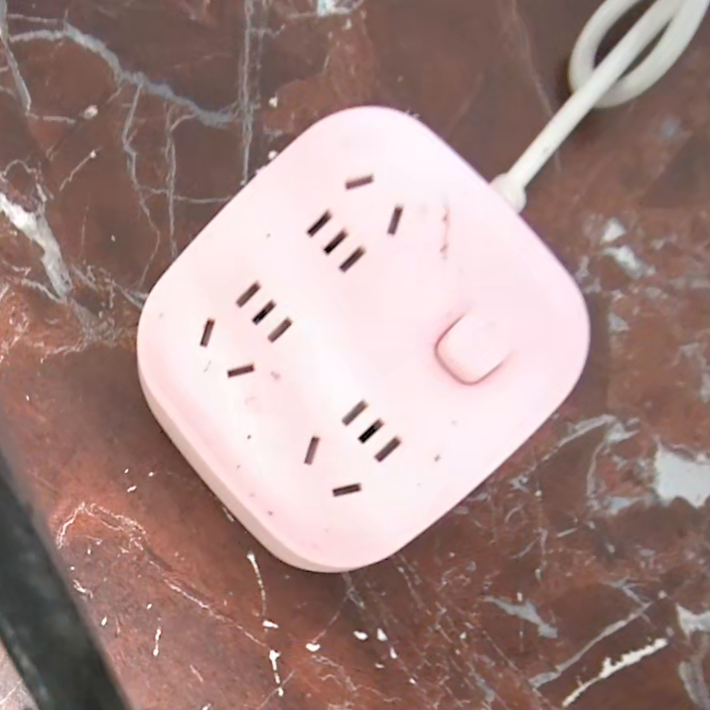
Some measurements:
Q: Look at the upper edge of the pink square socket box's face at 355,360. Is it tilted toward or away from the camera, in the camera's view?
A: Away.
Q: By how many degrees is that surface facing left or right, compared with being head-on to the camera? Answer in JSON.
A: {"direction": "right", "degrees": 14}
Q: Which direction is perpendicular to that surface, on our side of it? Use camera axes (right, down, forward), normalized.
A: (0.22, -0.31, -0.93)
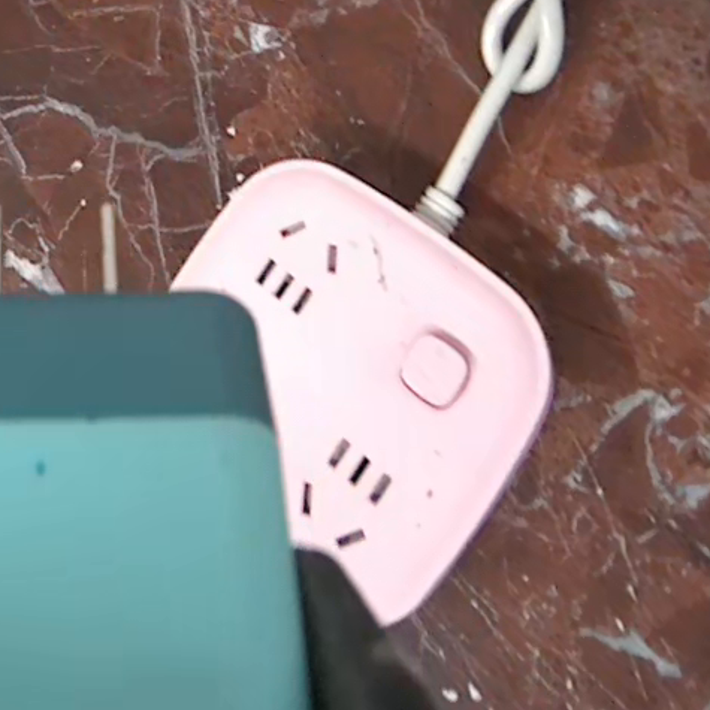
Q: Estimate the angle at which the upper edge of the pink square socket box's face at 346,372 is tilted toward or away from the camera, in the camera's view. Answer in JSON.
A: {"direction": "away", "degrees": 5}
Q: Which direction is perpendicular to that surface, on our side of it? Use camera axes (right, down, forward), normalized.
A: (-0.16, -0.09, -0.98)
